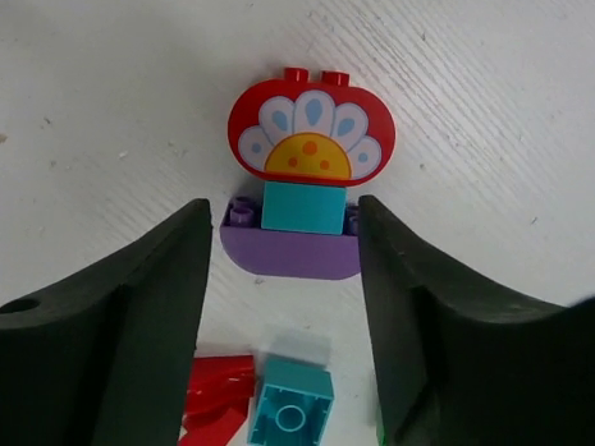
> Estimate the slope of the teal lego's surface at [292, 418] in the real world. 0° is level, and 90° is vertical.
6°.
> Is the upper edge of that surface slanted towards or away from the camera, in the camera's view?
Towards.
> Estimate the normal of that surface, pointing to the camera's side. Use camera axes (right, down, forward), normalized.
(0.01, 0.22, -0.98)
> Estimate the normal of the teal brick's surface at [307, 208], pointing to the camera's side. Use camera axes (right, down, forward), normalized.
(-0.02, 0.35, -0.94)
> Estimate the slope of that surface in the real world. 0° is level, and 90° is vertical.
3°.
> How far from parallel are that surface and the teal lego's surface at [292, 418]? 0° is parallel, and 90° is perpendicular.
8°.
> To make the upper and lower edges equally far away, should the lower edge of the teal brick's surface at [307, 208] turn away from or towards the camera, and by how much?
Turn it towards the camera by 19°.
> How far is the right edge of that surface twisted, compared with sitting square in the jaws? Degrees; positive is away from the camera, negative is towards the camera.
0
